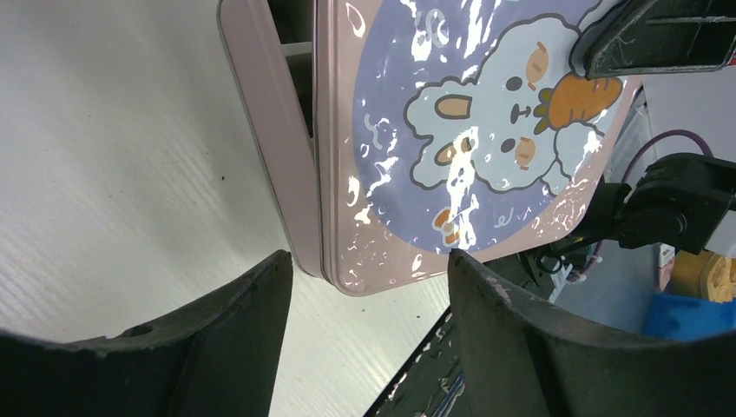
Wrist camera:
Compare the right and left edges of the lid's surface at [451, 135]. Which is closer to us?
the left edge
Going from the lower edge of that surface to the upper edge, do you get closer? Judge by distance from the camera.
yes
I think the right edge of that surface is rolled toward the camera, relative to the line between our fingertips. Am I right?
no
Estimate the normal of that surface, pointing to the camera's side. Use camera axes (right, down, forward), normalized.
x=0.40, y=0.42, z=-0.81
